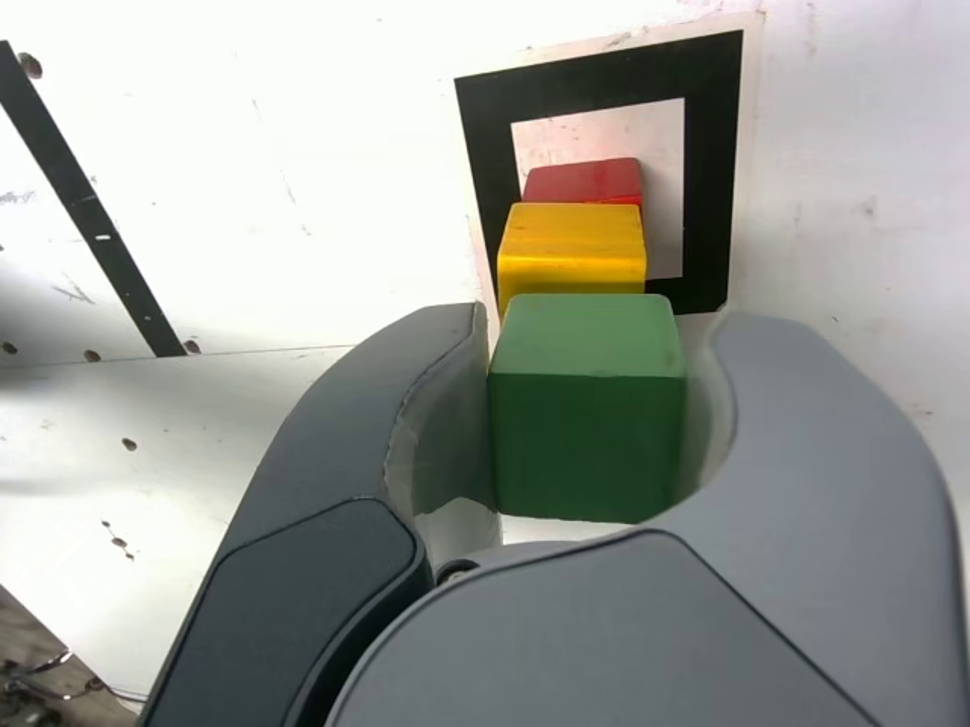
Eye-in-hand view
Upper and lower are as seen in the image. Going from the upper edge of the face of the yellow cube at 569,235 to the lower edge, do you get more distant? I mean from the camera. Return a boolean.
False
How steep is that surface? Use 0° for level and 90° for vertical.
88°
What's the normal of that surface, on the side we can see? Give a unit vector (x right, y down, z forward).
[-0.04, -0.79, -0.61]
